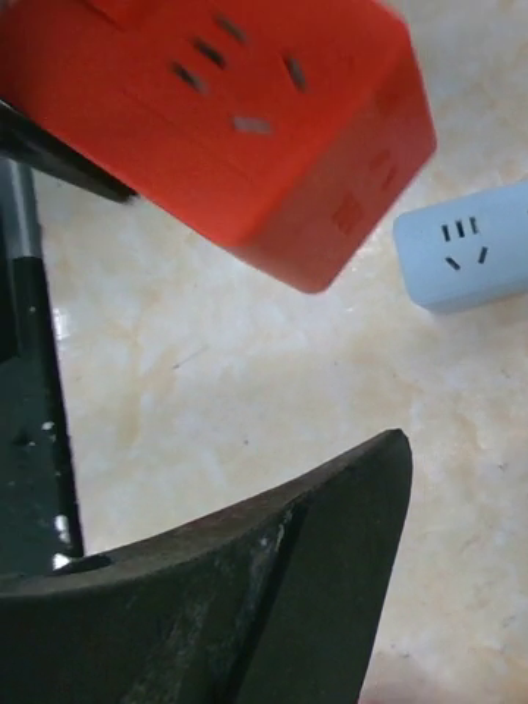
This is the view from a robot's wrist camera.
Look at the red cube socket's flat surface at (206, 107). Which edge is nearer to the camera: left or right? Right.
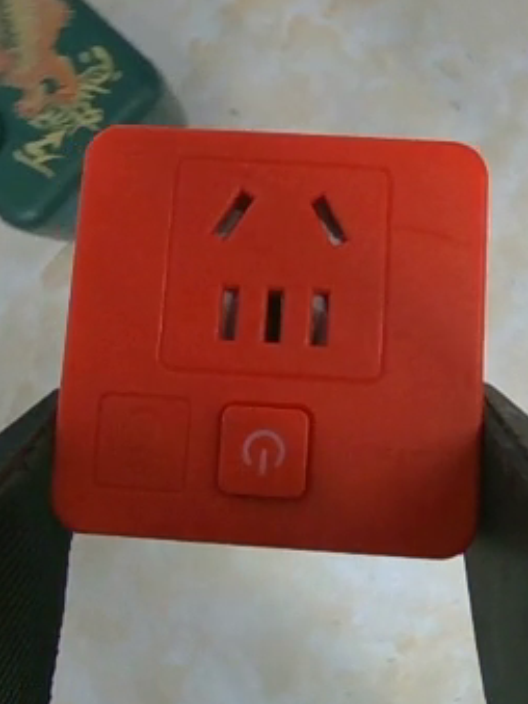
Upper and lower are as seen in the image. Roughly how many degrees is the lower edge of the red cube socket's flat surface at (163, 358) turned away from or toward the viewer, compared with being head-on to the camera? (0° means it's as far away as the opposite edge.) 6 degrees toward.
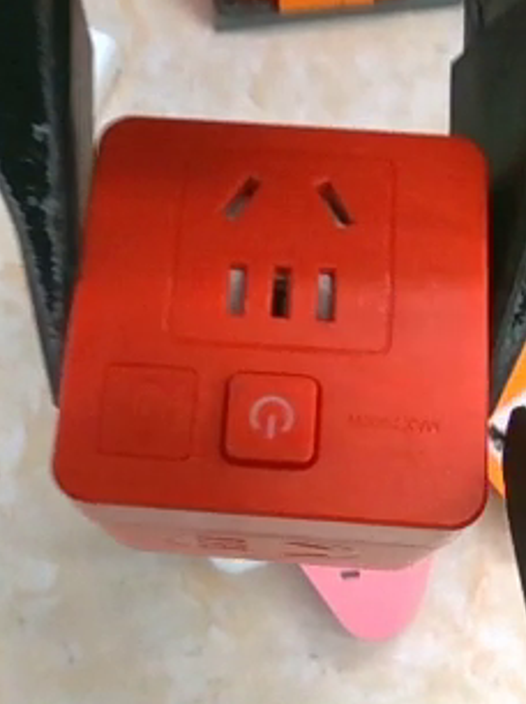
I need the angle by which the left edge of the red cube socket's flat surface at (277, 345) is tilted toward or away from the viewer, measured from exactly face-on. 2 degrees toward.
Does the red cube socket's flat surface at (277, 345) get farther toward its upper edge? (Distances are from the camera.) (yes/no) Yes.
